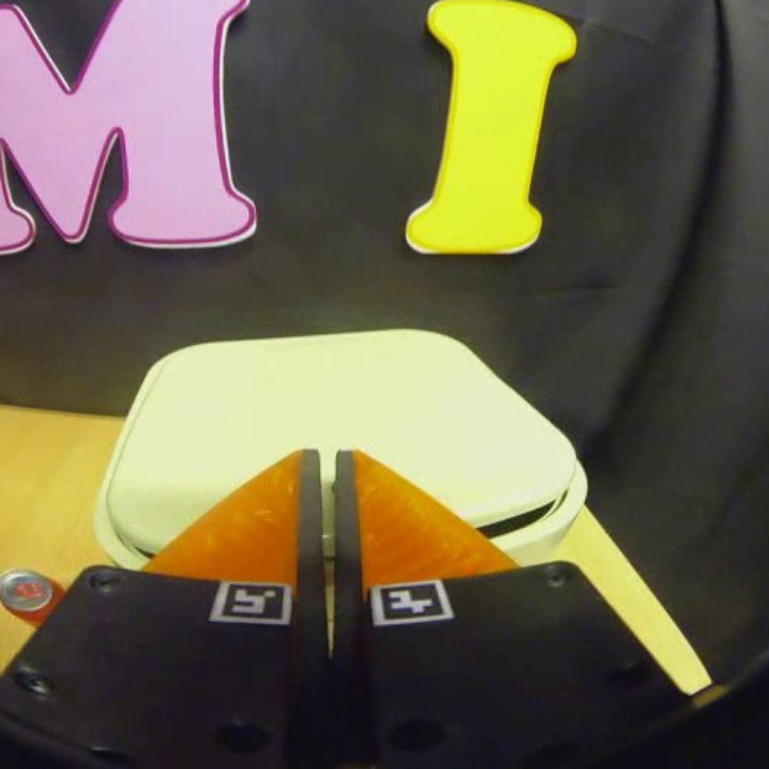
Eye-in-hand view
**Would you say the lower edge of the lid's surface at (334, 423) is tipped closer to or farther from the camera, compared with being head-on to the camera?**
Closer to the camera.

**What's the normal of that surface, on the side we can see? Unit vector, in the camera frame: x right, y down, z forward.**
x=0.01, y=-0.85, z=-0.53

